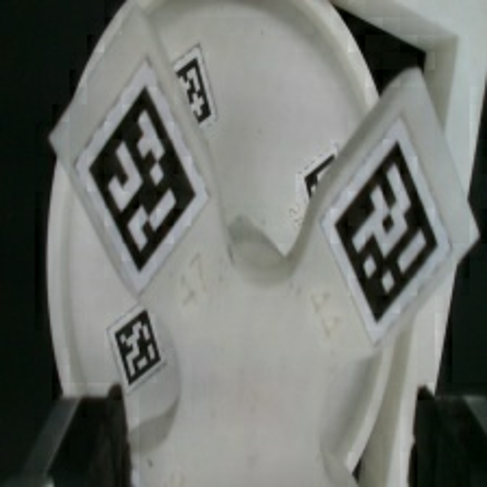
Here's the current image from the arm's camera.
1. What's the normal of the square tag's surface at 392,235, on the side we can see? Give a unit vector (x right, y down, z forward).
[0.00, 0.22, -0.98]
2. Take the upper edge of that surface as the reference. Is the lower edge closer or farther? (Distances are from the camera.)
farther
